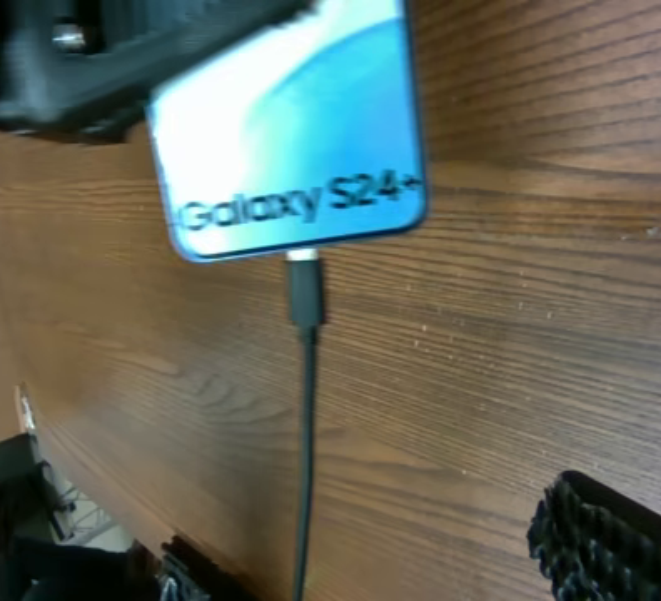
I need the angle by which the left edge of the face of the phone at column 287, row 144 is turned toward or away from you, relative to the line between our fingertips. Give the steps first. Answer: Normal (right, down, forward): (-0.06, 0.16, -0.98)
Line between the fingertips: (1.00, 0.01, 0.07)
Result: away by 8 deg
